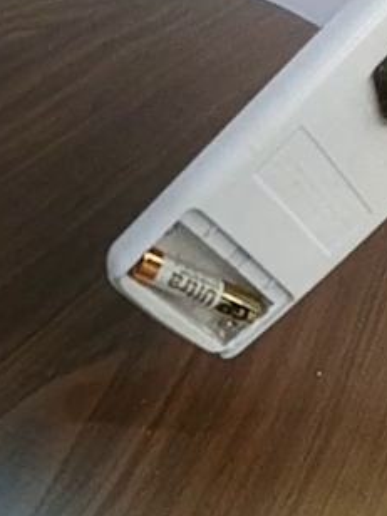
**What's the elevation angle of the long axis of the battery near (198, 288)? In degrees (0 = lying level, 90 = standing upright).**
20°.

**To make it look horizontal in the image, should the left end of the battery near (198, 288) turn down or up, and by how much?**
Turn it down by 24°.

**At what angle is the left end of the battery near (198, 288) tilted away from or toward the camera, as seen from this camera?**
Toward by 34°.

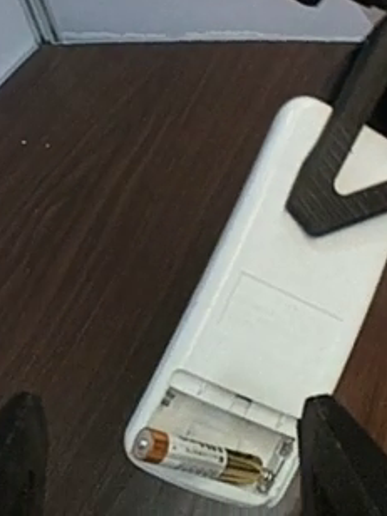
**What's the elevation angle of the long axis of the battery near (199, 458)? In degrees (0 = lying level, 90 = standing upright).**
40°.

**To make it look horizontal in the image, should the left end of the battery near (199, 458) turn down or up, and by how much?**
Turn it down by 15°.

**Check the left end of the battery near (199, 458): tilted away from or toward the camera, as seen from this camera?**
Toward.

